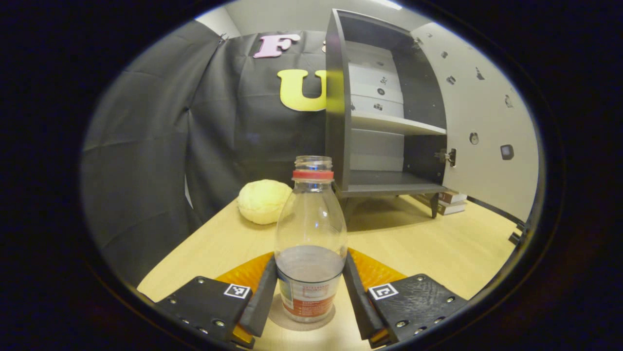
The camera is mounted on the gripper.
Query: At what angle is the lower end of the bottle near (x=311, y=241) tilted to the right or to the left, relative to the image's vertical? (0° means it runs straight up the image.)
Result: 3° left
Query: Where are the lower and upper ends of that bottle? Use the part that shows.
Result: (x=306, y=322) and (x=315, y=156)
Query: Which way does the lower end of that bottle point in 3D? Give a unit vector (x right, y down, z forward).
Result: x=-0.04, y=0.99, z=-0.14
